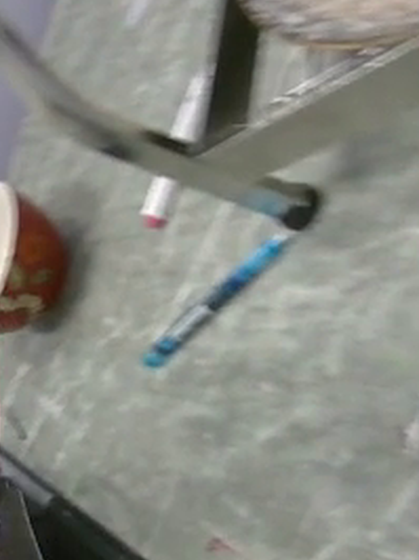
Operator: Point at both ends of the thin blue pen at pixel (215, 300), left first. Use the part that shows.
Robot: (144, 363) and (290, 233)
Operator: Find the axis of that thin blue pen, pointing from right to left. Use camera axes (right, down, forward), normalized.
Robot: [-0.61, 0.58, 0.54]
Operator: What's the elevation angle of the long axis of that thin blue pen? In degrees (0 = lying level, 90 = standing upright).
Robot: 0 deg
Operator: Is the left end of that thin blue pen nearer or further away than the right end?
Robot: further away
